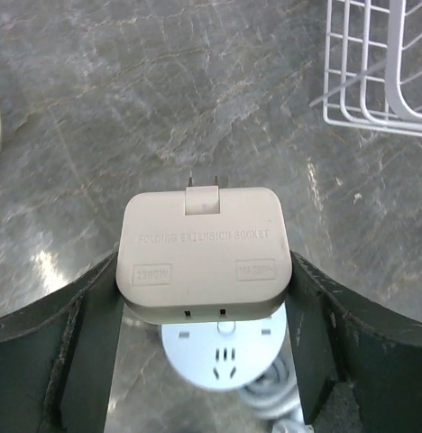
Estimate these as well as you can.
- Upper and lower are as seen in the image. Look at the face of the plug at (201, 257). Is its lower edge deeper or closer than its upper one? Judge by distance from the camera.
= closer
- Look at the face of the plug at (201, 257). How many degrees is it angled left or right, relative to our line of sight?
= 5 deg left
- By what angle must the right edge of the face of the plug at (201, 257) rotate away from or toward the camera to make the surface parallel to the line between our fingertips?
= turn it 3 deg away from the camera
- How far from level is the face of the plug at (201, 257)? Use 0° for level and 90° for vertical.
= 43 deg
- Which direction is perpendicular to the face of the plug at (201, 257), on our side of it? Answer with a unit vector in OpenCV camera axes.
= [-0.05, -0.58, -0.81]
